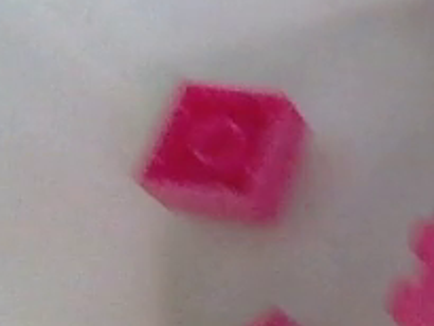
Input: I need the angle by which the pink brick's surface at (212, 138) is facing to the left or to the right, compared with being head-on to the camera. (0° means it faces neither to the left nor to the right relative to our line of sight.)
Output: Left by 27°.
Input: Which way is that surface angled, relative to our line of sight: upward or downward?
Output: Up.
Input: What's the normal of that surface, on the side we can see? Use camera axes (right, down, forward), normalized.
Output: [-0.42, -0.34, -0.84]
